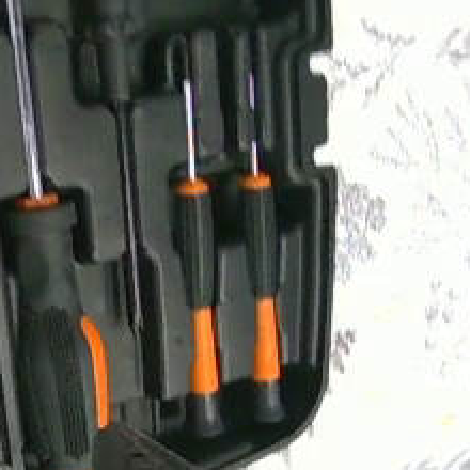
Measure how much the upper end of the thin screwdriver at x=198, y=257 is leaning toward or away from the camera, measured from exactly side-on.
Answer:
Toward the camera by 13 degrees.
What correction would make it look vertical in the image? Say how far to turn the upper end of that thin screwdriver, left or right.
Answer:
Turn it right by 4 degrees.
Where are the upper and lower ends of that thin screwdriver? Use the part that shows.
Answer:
x=186, y=74 and x=209, y=436
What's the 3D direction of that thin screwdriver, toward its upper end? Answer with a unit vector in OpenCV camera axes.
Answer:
[-0.07, -0.98, -0.19]
